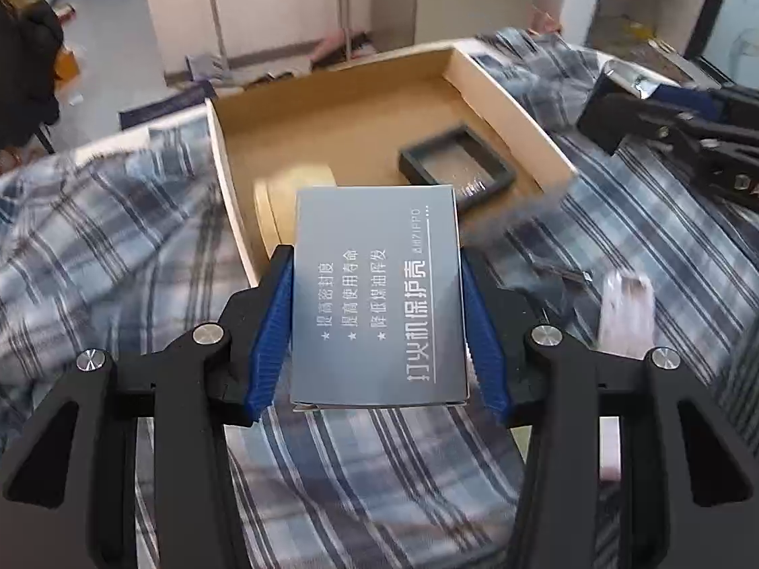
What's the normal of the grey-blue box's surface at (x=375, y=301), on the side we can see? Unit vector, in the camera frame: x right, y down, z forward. x=-0.04, y=-0.17, z=-0.98
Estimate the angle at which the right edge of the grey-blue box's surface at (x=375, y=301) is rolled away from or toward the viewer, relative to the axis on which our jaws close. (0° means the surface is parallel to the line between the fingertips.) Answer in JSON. {"direction": "toward", "degrees": 3}
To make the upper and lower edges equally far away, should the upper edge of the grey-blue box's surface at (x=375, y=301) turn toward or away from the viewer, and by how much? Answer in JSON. {"turn": "toward", "degrees": 8}
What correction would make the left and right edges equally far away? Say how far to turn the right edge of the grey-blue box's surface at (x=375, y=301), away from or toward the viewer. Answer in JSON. {"turn": "away", "degrees": 3}
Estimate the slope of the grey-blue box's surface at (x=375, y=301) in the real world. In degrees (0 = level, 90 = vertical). 18°
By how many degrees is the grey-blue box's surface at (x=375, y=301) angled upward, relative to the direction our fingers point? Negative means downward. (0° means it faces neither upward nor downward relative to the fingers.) 44
